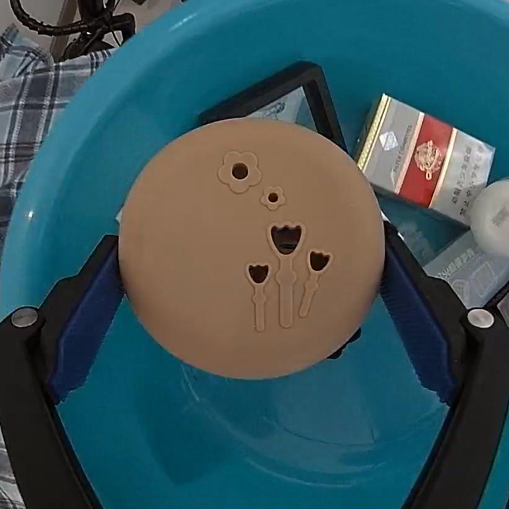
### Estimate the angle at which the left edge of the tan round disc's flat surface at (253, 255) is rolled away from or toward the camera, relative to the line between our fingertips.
Away from the camera by 1 degree

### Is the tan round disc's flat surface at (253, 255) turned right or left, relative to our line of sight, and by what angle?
0 degrees

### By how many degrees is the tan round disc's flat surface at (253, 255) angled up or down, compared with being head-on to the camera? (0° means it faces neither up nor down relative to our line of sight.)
Up by 9 degrees

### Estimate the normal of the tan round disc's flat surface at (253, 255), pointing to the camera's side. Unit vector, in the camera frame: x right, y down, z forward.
[0.01, -0.17, -0.99]

